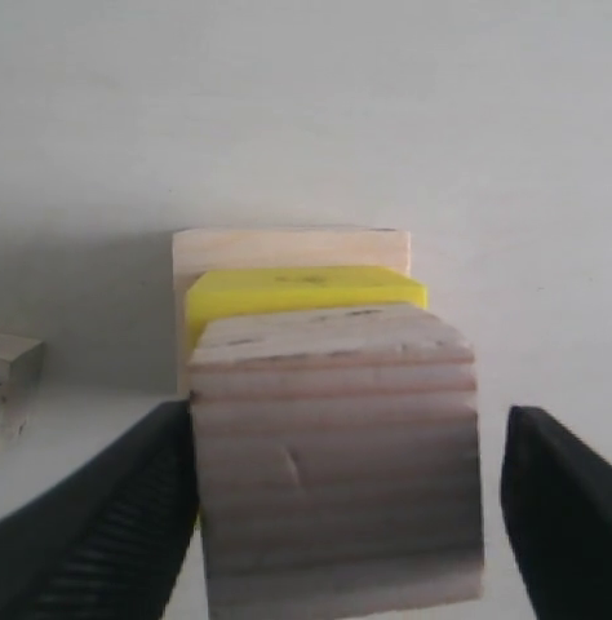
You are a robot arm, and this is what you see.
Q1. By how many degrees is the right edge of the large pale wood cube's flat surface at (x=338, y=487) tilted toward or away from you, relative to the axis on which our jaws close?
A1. Away by 8 degrees.

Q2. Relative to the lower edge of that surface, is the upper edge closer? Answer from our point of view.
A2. Yes.

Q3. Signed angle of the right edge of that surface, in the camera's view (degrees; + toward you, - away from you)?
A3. -7

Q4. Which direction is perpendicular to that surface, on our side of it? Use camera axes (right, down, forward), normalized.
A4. x=0.06, y=0.13, z=-0.99

